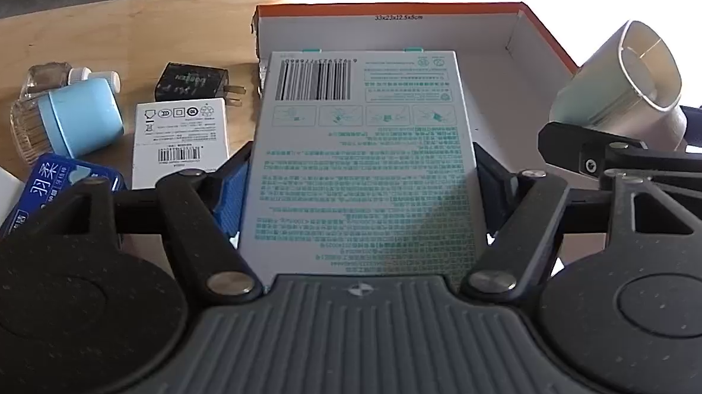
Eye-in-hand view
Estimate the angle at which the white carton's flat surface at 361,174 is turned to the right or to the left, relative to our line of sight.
1° right.
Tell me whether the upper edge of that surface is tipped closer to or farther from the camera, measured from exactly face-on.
Farther.
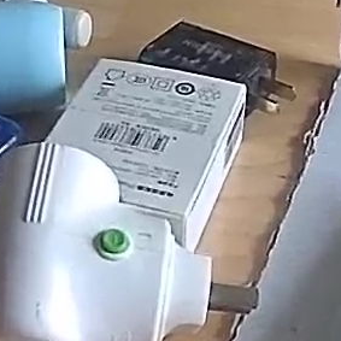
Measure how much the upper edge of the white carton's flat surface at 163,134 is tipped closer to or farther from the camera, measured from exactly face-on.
51° farther.
